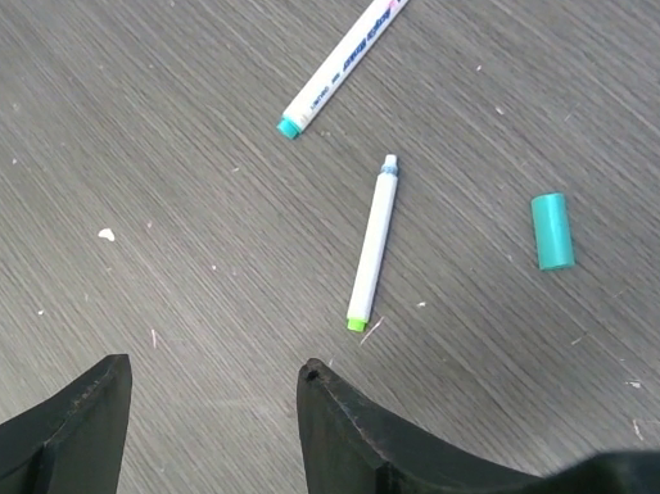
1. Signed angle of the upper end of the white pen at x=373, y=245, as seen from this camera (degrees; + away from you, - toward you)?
7
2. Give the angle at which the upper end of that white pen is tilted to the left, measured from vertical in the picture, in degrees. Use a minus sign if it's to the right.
-12
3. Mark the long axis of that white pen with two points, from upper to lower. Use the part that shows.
x=392, y=155 and x=356, y=331
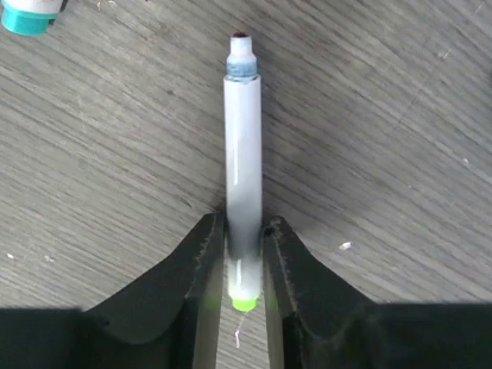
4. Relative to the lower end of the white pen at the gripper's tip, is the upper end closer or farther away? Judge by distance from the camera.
closer
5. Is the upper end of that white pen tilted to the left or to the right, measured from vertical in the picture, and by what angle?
left by 1 degree
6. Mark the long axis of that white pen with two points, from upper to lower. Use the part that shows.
x=240, y=32 and x=246, y=311
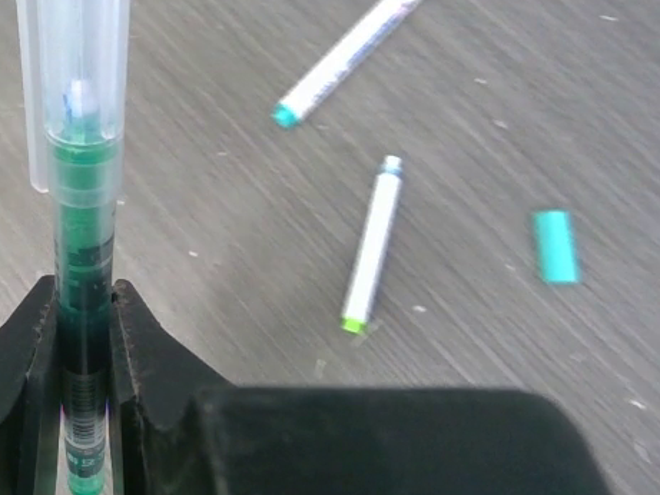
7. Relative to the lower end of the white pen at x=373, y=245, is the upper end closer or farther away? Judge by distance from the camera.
farther away
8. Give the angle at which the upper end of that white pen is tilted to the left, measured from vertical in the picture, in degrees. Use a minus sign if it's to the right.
-13
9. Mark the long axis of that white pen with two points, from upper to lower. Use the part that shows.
x=394, y=156 and x=352, y=332
